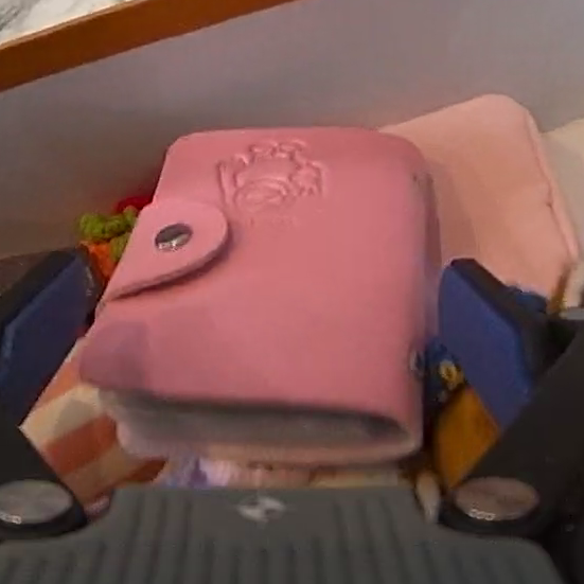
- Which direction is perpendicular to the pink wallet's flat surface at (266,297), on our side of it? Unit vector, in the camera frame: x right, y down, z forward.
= (-0.11, -0.67, -0.73)
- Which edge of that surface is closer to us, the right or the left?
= The right edge
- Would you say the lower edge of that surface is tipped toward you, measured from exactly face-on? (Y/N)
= Y
